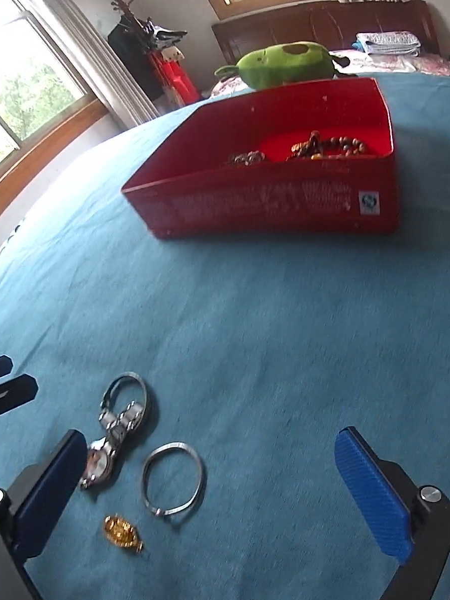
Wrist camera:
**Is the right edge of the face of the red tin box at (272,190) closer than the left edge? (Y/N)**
Y

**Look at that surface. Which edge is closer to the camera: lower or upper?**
The upper edge

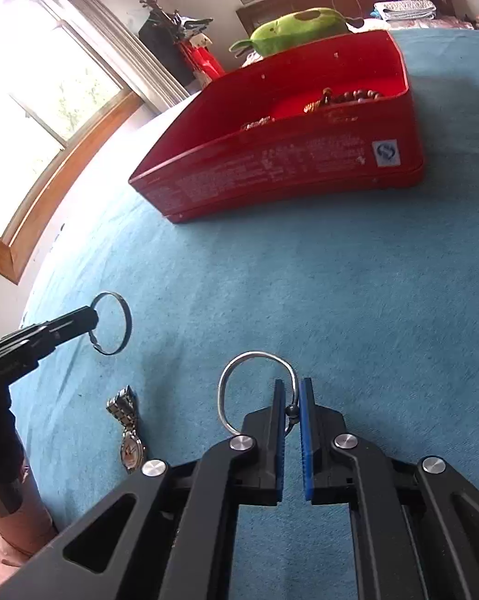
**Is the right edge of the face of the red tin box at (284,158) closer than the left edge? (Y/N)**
Y

